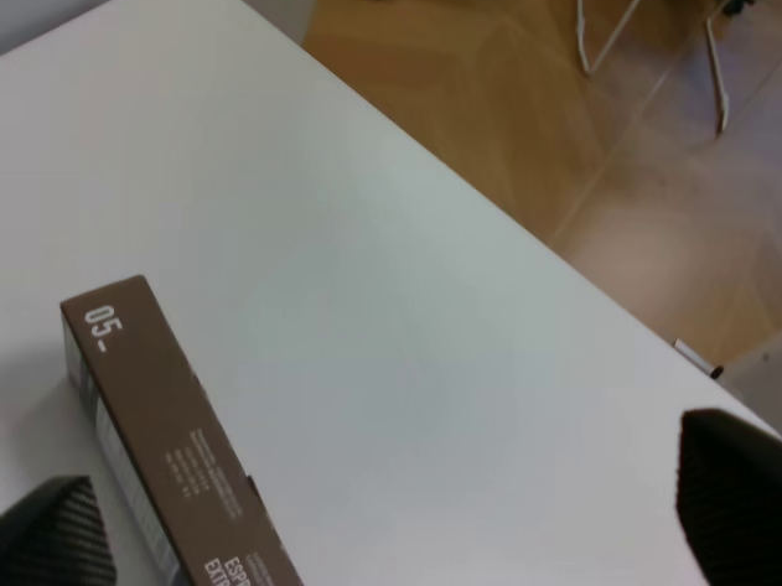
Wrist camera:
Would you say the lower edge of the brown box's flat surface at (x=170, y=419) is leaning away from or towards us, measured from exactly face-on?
Towards us

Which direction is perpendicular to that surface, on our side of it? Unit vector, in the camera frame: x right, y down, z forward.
(0.33, -0.47, -0.82)

